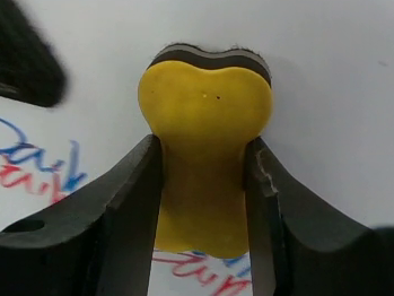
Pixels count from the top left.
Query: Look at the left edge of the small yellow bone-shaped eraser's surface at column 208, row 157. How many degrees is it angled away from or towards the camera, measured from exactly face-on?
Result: Away from the camera by 6 degrees
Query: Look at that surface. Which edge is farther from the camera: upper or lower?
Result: The lower edge
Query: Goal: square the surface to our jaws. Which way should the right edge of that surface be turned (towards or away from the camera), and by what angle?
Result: Turn it away from the camera by 3 degrees
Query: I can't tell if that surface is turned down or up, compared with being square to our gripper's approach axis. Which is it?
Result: Up
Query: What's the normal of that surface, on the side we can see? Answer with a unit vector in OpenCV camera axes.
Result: x=-0.11, y=0.51, z=-0.86
